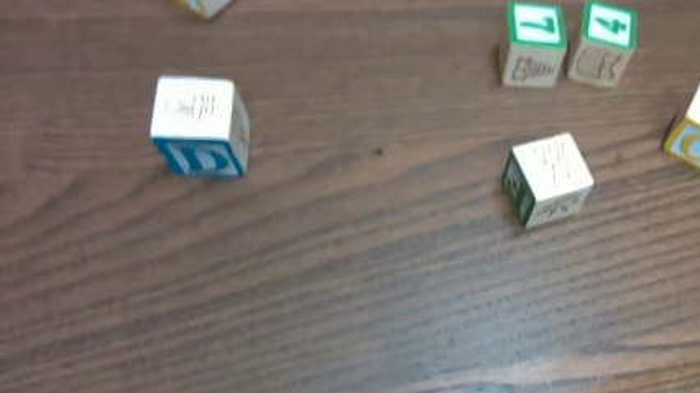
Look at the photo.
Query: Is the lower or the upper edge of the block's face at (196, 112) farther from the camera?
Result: the upper edge
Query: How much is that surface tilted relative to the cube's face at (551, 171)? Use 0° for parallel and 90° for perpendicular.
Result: 1°
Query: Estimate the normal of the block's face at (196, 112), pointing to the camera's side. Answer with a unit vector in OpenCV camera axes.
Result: [-0.07, -0.49, -0.87]
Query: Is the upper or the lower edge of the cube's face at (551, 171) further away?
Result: the upper edge
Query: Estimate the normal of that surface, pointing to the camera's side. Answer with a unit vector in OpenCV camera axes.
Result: [-0.09, -0.48, -0.87]
